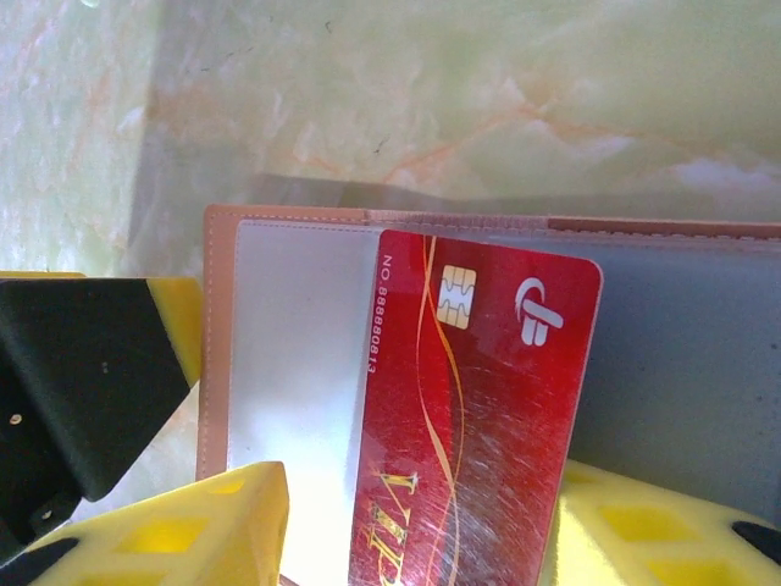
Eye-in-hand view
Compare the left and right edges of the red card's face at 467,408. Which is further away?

Left.

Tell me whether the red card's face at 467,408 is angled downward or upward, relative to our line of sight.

Down.

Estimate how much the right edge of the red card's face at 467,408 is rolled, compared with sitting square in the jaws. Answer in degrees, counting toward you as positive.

39

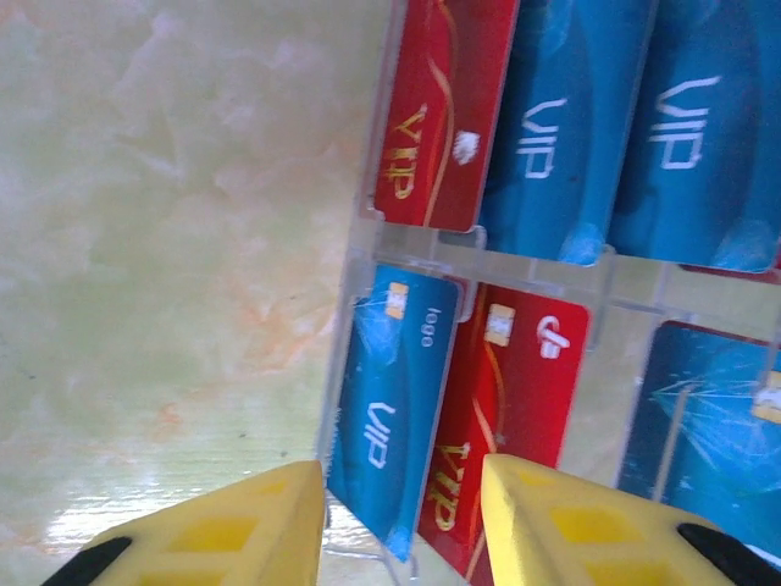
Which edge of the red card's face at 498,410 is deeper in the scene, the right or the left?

Left.

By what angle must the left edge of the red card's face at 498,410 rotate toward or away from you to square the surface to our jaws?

Turn it 44° toward me.

